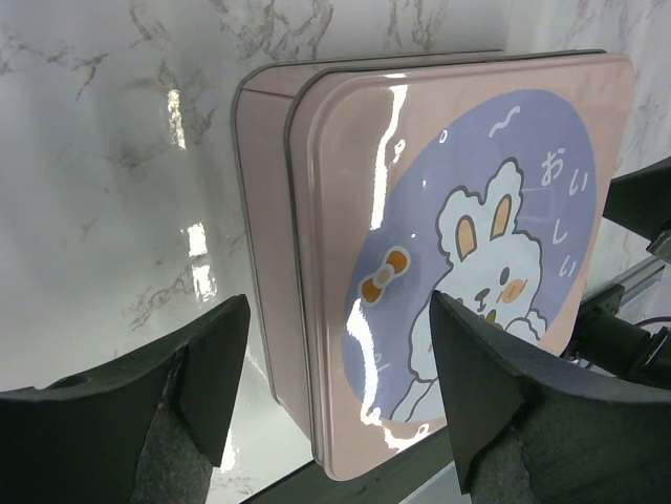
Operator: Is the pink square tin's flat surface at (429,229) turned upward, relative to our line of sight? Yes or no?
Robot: no
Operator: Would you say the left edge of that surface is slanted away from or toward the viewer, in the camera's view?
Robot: toward the viewer
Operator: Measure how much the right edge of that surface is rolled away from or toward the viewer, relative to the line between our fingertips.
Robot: 32° away from the viewer
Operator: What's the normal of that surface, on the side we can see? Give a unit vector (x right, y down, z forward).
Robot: [0.52, 0.39, -0.76]
